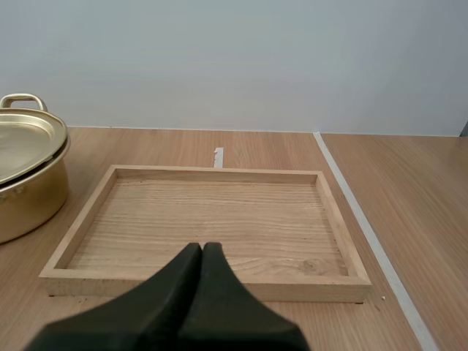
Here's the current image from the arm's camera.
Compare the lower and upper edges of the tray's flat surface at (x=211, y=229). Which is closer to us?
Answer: The lower edge
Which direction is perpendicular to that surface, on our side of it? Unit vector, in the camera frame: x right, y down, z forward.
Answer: [0.03, -0.81, -0.58]
